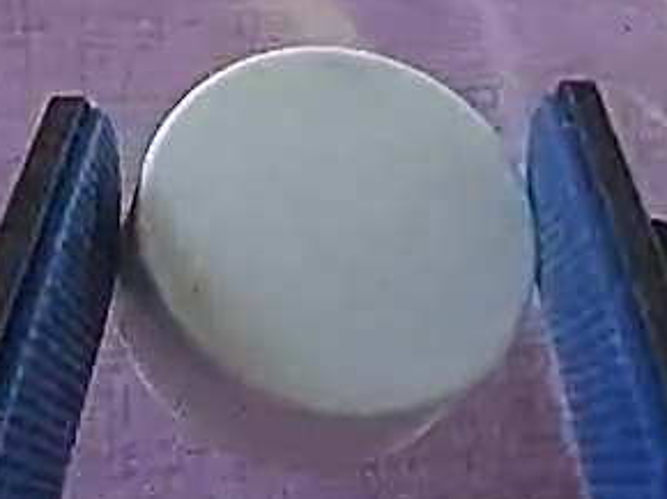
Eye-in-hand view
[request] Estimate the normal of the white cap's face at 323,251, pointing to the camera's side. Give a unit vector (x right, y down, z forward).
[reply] (0.18, -0.28, -0.94)
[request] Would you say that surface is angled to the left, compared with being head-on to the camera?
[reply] Nope
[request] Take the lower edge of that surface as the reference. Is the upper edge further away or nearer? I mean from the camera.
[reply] Further away
